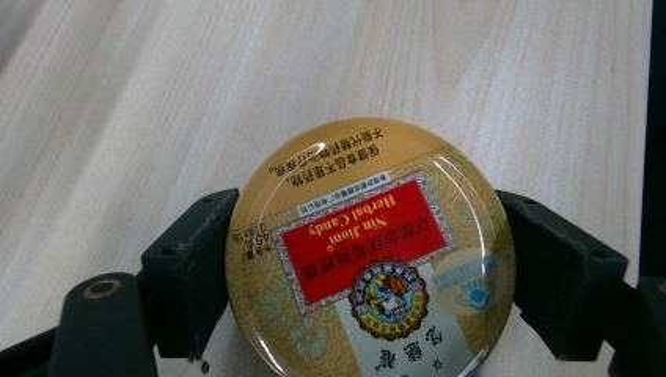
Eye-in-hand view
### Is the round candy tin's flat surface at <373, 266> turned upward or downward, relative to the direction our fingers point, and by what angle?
up by 31 degrees

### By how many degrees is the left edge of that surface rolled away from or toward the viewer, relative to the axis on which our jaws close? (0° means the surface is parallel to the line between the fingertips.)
away by 1 degree

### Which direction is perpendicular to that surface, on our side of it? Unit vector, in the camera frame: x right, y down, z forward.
[-0.02, -0.23, -0.97]

